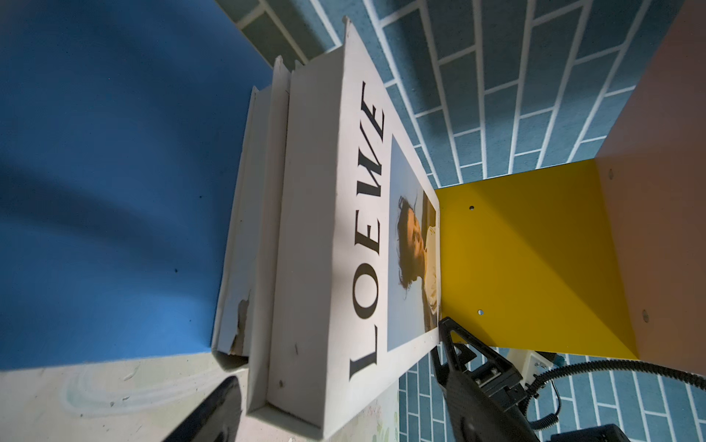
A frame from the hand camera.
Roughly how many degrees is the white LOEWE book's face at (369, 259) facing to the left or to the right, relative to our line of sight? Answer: 65 degrees to the right
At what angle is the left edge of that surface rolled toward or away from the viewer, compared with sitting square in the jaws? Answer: 59 degrees toward the viewer
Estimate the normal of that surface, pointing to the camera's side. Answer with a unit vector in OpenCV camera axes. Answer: x=0.88, y=-0.11, z=-0.47
